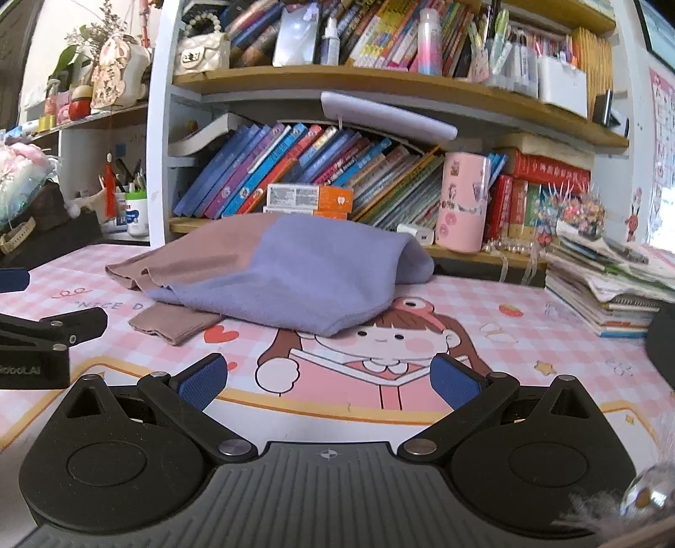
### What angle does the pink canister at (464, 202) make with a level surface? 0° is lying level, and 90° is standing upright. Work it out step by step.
Ends: lower (459, 252); upper (467, 152)
Axis, upper to lower (right, down, forward): x=-0.04, y=0.96, z=0.29
Up: x=0.08, y=-0.94, z=-0.33
Result: 86 degrees

